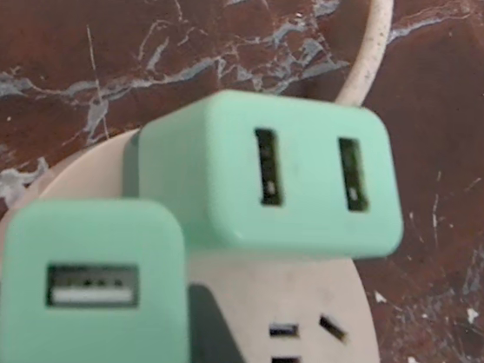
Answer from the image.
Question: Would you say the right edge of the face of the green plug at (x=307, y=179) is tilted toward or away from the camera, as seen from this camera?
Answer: Away.

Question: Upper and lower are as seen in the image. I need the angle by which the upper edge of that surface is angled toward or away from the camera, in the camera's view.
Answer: Away by 6 degrees.

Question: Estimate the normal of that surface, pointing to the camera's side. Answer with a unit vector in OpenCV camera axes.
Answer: (0.53, -0.08, -0.85)

